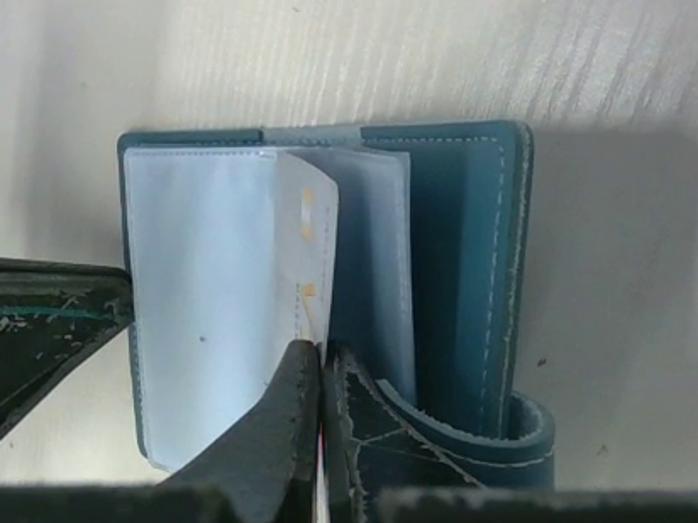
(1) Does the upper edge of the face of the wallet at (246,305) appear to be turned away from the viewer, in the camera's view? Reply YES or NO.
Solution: NO
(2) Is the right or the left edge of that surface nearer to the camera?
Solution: Right
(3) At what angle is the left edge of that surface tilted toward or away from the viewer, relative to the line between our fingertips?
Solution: Away by 37 degrees
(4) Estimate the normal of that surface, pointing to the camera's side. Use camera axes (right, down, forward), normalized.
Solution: [-0.58, 0.15, -0.80]
